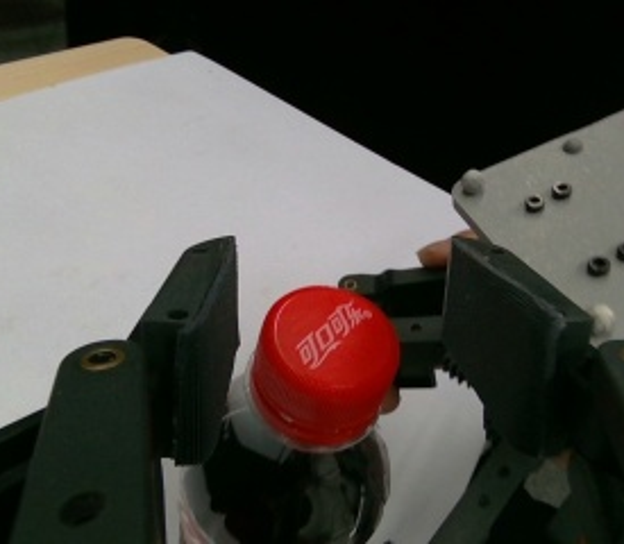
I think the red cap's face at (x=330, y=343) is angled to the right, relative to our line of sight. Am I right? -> Yes.
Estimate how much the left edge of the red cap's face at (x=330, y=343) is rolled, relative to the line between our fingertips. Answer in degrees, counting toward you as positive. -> 8
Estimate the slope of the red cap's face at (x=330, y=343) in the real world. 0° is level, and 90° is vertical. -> 6°.
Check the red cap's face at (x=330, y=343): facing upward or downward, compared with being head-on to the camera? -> Upward.
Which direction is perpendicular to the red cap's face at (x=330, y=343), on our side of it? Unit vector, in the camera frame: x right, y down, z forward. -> x=0.15, y=-0.66, z=-0.74
